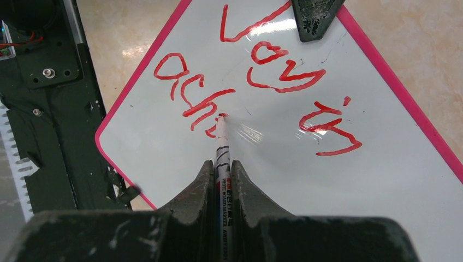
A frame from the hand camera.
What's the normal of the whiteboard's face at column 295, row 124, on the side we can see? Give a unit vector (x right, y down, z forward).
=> (-0.40, 0.44, -0.81)
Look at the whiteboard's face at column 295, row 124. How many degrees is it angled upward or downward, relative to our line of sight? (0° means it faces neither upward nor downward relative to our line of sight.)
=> Downward by 25°.
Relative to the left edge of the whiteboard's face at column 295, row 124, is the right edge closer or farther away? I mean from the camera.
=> Closer.
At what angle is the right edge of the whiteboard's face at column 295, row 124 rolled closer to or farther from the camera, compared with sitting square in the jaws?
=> Closer to the camera by 24°.
